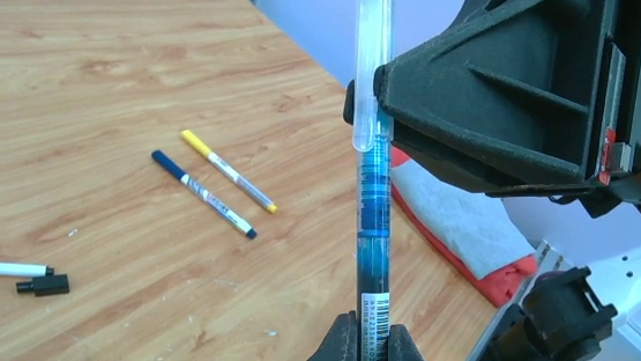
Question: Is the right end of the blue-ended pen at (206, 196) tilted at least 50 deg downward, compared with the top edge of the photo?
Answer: no

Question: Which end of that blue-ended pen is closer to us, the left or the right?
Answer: the right end

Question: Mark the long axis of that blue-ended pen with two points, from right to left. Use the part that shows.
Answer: (255, 236) and (152, 152)

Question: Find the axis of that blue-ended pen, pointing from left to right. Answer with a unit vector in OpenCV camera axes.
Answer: (0.77, 0.60, -0.22)

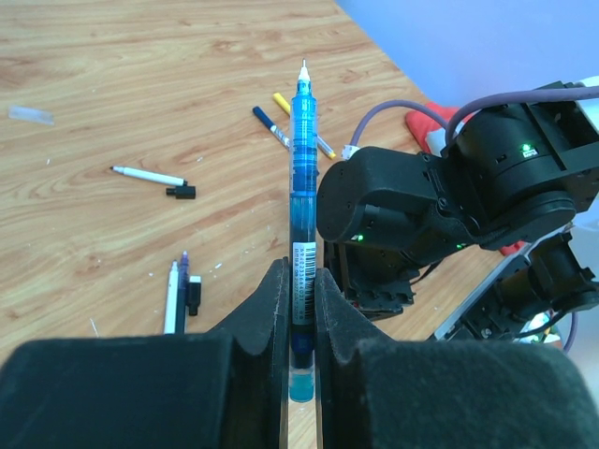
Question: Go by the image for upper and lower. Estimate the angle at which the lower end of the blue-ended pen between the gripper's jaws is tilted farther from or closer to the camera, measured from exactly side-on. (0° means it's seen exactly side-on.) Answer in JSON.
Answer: {"direction": "farther", "degrees": 1}

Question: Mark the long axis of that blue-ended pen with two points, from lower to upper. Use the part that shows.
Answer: (301, 401) and (305, 60)

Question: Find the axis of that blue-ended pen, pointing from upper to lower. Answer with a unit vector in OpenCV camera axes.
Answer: (-0.01, 1.00, 0.00)

